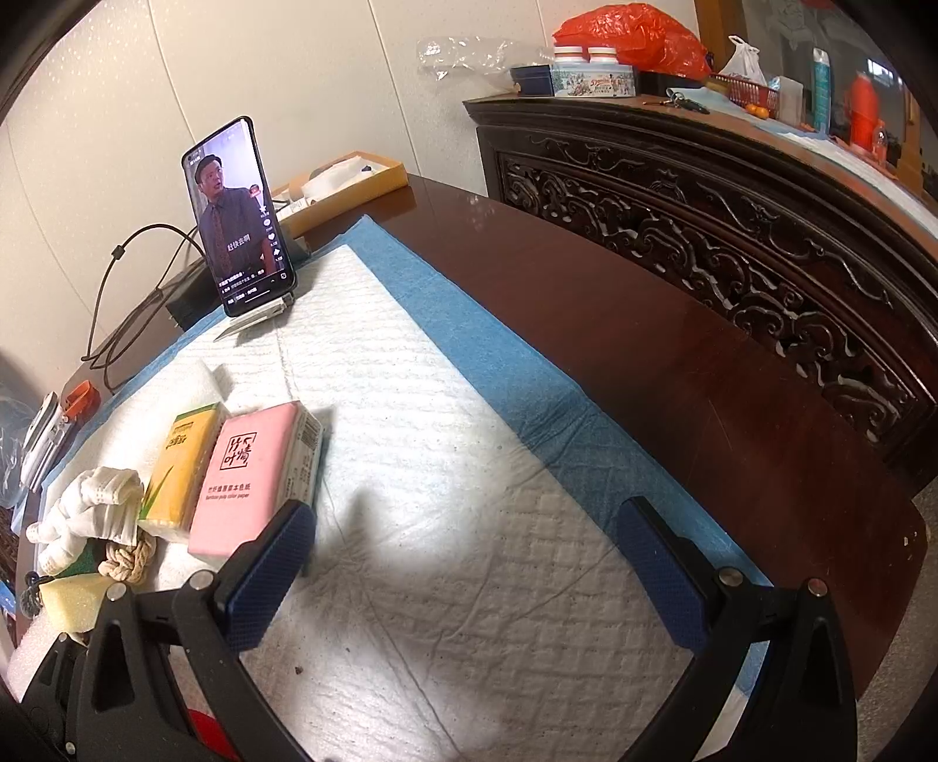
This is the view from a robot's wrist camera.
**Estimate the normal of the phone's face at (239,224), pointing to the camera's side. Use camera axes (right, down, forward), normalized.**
x=0.08, y=0.41, z=-0.91

